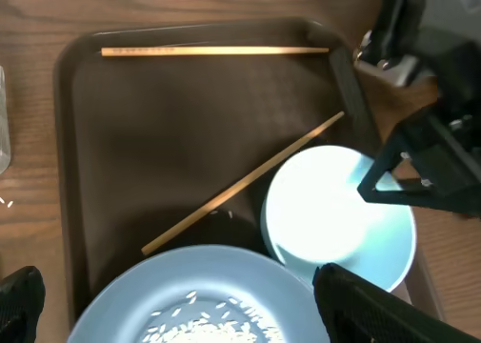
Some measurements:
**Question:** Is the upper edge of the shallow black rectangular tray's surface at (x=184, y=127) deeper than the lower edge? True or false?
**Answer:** True.

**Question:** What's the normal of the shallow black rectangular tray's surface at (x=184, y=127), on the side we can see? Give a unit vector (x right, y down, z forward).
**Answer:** x=0.27, y=-0.27, z=-0.92

